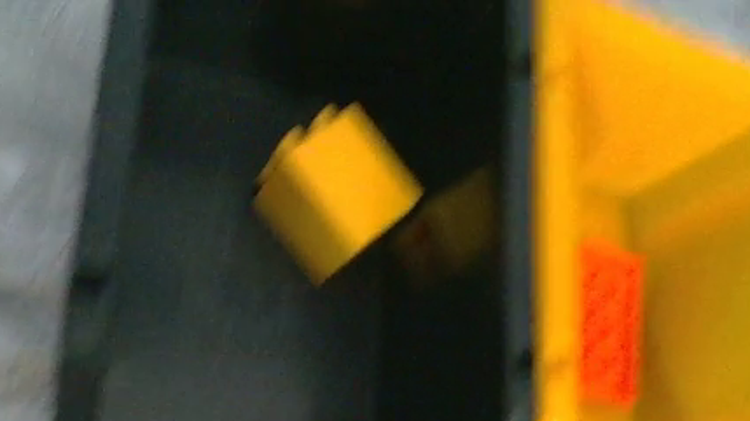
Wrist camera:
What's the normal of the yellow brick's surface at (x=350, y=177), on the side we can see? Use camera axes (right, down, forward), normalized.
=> (0.38, -0.38, -0.84)
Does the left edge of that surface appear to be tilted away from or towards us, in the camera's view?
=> Towards us.
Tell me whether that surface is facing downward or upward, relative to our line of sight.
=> Upward.
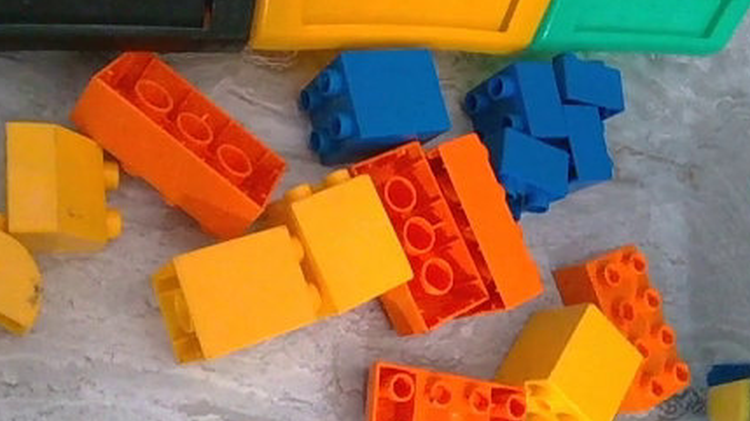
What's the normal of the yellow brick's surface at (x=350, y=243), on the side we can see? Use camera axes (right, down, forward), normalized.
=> (0.49, -0.24, -0.84)
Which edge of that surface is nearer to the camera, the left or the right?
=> The left edge.
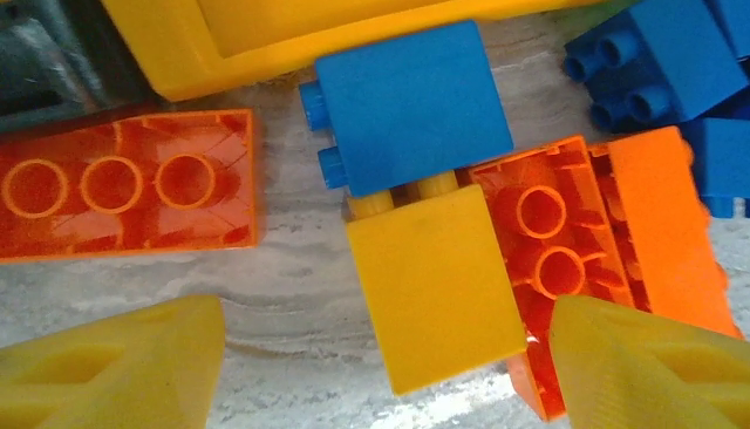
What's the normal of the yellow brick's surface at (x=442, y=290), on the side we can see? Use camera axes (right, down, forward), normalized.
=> (0.09, 0.05, -0.99)
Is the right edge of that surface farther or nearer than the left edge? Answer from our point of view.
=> Farther.
